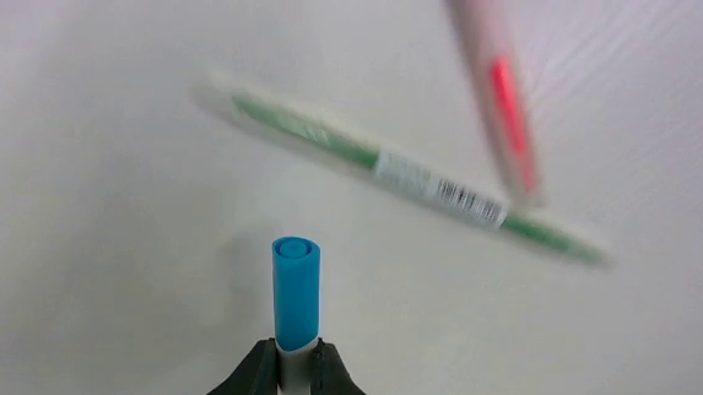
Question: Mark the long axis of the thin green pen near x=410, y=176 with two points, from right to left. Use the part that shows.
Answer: x=603, y=264 and x=228, y=95

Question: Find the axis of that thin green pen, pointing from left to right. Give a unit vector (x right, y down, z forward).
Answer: [0.89, 0.37, 0.28]

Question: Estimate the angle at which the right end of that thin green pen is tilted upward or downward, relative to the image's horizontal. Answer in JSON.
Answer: {"direction": "down", "degrees": 24}

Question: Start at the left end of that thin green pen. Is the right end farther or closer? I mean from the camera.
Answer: farther

